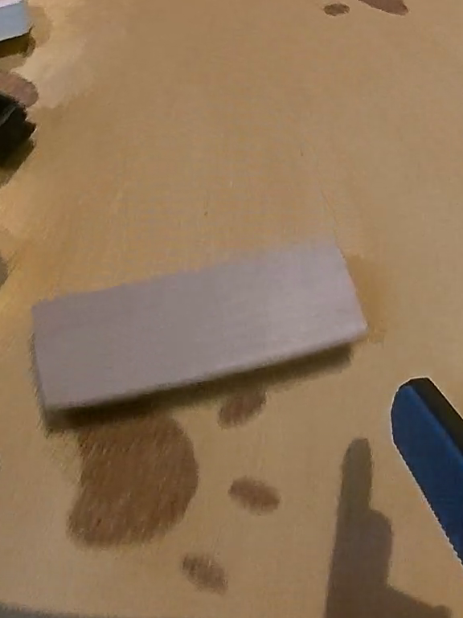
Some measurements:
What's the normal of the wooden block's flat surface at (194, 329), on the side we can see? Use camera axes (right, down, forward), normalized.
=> (0.08, -0.28, -0.96)
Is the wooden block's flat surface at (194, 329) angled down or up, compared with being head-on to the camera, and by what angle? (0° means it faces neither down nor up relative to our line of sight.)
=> 14° up.
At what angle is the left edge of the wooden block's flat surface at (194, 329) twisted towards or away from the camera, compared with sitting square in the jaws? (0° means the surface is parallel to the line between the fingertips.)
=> 0°.
